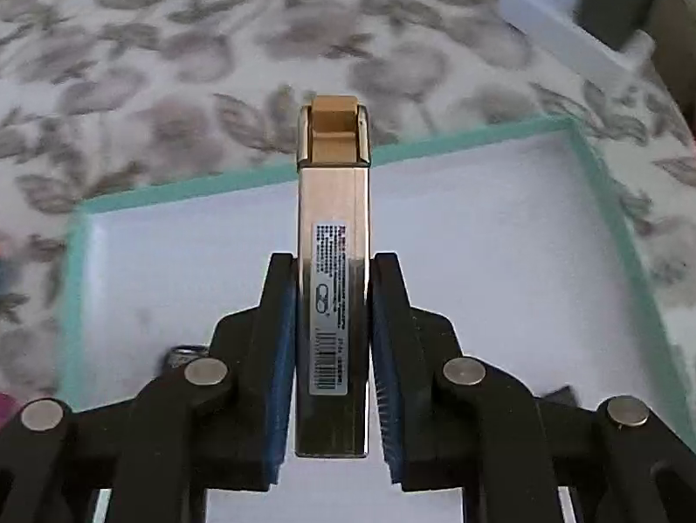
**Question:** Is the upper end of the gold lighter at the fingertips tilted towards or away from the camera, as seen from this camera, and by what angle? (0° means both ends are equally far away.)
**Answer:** 3° towards

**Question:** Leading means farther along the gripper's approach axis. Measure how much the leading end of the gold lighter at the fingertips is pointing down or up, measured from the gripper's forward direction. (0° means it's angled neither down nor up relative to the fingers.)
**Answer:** 62° up

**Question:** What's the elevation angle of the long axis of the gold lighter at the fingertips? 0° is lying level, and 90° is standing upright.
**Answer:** 23°

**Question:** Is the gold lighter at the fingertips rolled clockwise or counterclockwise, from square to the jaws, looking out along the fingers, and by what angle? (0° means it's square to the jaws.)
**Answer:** 0°

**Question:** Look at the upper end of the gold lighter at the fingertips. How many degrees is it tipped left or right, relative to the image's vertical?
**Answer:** 0°

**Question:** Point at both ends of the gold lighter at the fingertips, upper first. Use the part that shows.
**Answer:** (332, 96) and (333, 457)

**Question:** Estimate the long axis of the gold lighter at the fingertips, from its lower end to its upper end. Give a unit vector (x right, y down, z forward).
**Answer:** x=-0.01, y=-1.00, z=-0.02

